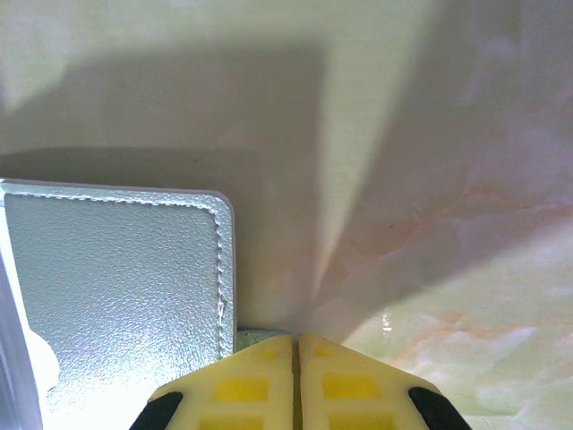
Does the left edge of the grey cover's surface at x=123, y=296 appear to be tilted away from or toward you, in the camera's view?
Away from me.
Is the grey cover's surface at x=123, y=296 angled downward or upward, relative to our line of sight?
Downward.
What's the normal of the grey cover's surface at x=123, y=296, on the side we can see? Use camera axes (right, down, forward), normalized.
(-0.08, 0.25, -0.97)
